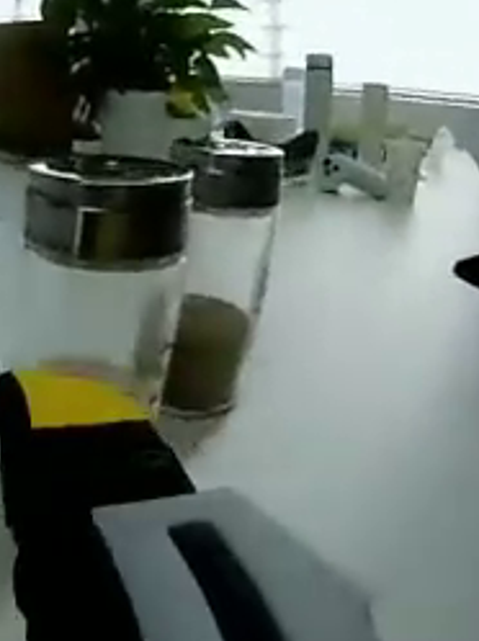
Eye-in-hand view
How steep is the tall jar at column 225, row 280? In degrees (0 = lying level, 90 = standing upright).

88°

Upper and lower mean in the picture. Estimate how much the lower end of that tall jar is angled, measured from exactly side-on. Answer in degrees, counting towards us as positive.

-19

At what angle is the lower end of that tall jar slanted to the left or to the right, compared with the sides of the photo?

Left by 9°

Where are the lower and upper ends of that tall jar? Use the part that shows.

column 194, row 417 and column 241, row 140

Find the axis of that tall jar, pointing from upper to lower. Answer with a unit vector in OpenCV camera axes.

x=-0.16, y=0.92, z=0.37

